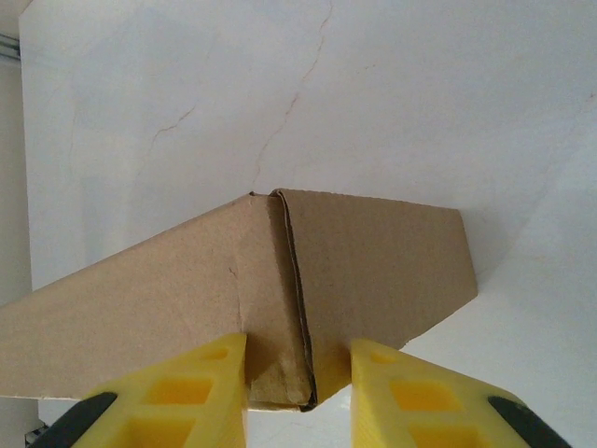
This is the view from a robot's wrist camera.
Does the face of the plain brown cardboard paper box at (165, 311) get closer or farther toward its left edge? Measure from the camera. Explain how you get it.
Normal (right, down, forward): x=-0.62, y=-0.01, z=-0.79
Result: Farther
